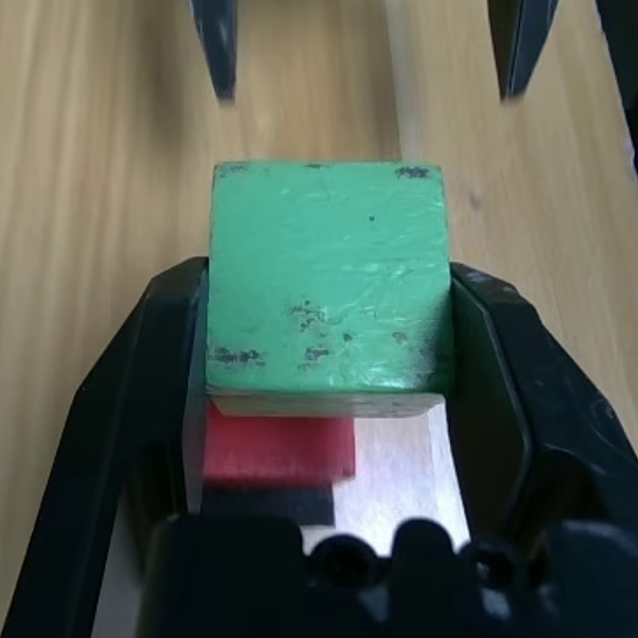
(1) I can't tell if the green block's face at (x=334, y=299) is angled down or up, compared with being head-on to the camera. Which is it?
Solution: Up.
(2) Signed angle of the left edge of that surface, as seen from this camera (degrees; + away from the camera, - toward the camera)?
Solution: -3
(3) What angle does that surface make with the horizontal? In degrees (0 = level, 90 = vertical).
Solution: 6 deg.
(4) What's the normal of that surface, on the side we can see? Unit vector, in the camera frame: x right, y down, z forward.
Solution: x=0.04, y=-0.24, z=-0.97
